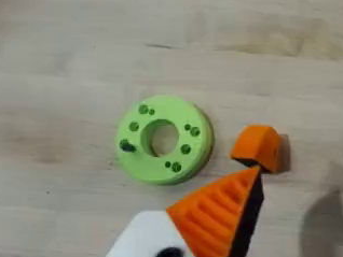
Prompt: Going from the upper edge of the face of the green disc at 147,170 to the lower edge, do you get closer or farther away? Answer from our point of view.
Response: Closer.

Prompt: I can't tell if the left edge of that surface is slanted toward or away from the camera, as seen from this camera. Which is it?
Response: Away from the camera.

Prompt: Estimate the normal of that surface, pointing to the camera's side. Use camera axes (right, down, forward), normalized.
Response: [-0.41, -0.25, -0.88]

